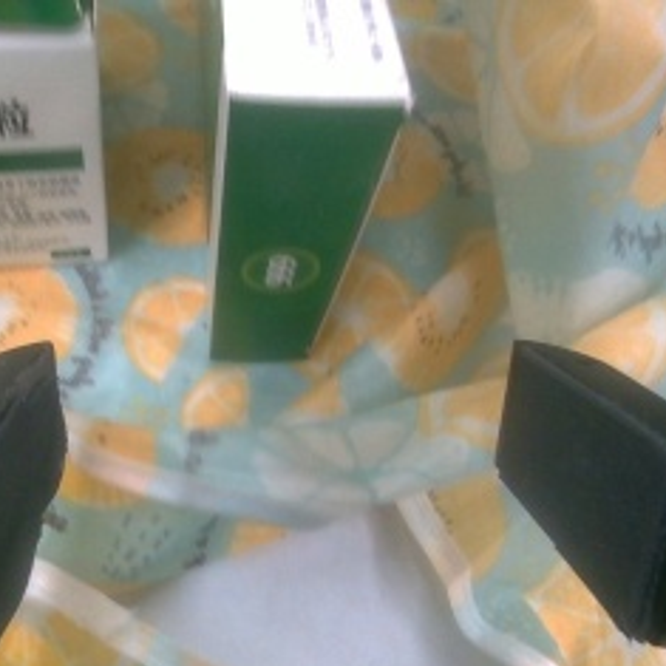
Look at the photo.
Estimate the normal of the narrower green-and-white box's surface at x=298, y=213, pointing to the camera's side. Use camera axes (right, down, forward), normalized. x=0.12, y=0.88, z=-0.45
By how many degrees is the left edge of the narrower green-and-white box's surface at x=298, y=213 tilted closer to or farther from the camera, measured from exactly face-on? Closer by 10°
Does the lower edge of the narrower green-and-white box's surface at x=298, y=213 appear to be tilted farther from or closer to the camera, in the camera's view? Farther
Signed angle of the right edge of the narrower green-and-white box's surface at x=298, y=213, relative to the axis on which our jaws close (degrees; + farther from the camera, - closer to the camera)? 2
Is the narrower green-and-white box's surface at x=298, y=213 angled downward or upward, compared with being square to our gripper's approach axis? Down
